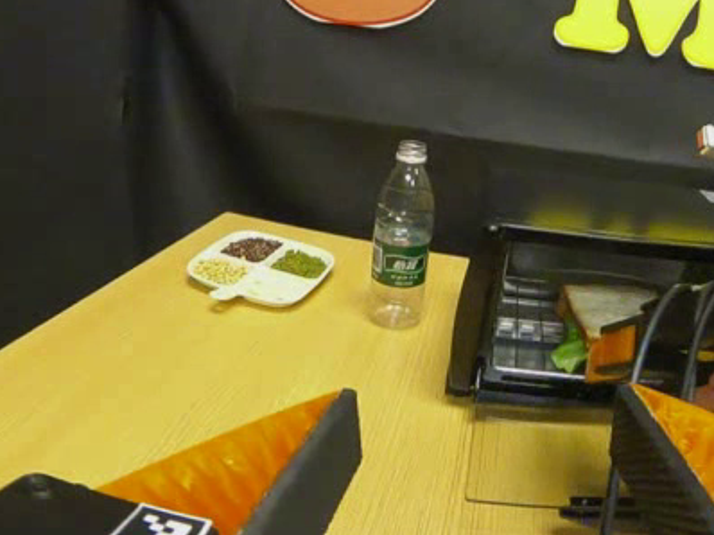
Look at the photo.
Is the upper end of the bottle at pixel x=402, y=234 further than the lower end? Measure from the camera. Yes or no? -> no
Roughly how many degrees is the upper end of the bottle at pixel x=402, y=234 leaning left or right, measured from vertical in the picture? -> right by 6 degrees
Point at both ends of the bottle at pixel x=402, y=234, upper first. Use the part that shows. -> x=414, y=140 and x=393, y=328
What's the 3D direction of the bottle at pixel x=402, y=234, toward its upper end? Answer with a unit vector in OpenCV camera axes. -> x=0.08, y=-0.95, z=-0.31
